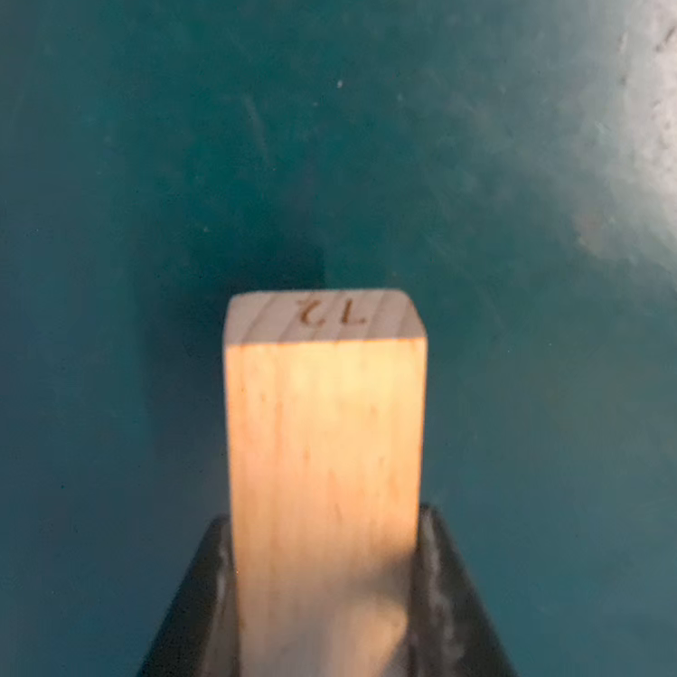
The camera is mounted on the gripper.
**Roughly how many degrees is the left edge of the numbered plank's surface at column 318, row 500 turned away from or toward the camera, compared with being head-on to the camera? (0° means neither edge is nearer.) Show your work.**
Normal (right, down, forward): (0.04, 0.43, -0.90)
Result: toward by 1 degree

